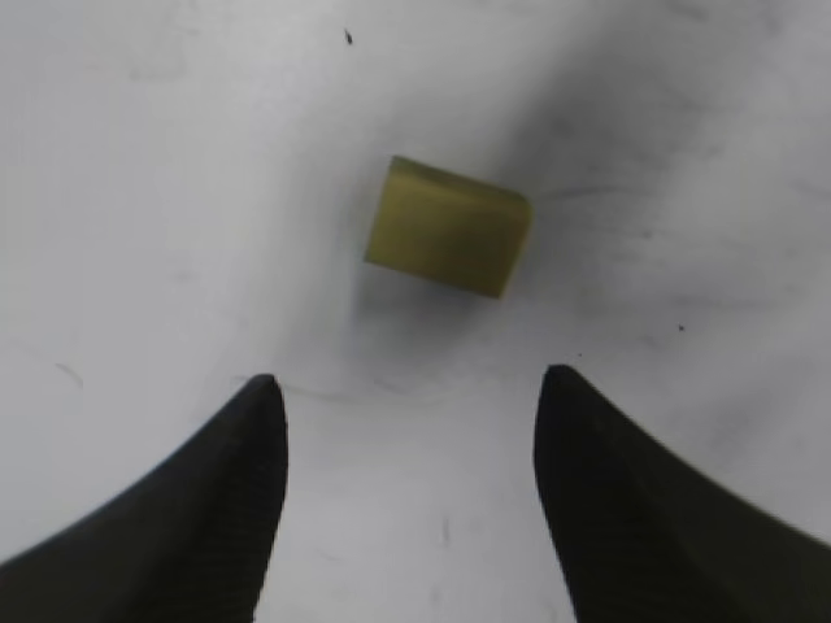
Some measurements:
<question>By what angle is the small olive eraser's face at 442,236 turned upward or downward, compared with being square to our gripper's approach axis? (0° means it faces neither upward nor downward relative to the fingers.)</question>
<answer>0 degrees</answer>
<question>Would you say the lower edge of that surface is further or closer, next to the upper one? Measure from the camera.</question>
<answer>further</answer>
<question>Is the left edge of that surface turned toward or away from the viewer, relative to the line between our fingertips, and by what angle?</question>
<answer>4 degrees away</answer>
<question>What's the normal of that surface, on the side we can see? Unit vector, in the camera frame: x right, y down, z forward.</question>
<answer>x=-0.05, y=0.45, z=-0.89</answer>
